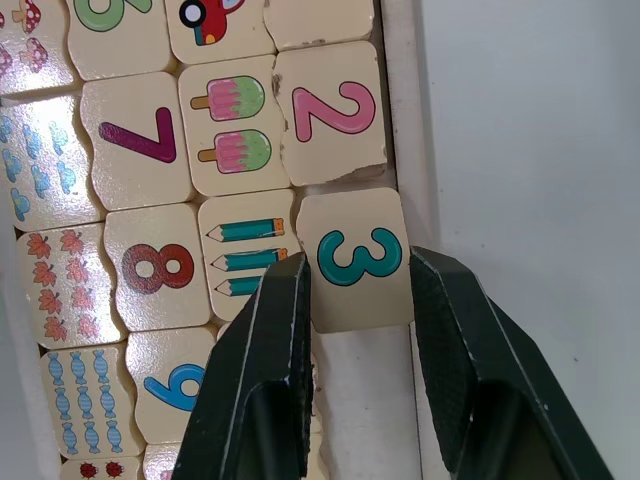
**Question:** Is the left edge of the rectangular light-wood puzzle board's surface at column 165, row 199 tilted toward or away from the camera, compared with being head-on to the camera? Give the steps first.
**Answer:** Normal (right, down, forward): x=-0.07, y=0.15, z=-0.99
Result: away

